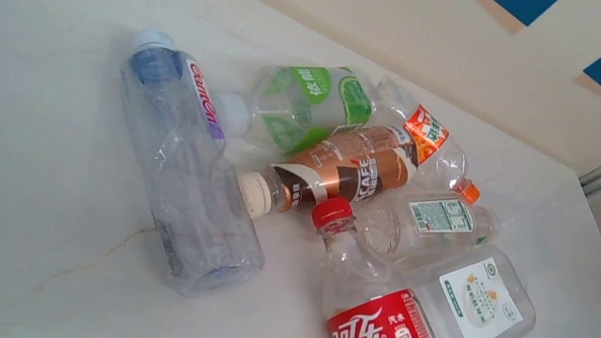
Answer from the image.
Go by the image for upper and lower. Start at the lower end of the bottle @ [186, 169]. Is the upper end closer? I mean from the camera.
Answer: no
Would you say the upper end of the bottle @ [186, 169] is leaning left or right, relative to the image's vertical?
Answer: left
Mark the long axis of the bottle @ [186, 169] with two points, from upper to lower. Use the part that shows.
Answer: [142, 31] and [225, 288]
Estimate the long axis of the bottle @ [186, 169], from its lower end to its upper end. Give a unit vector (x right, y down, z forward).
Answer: [-0.34, -0.86, 0.38]
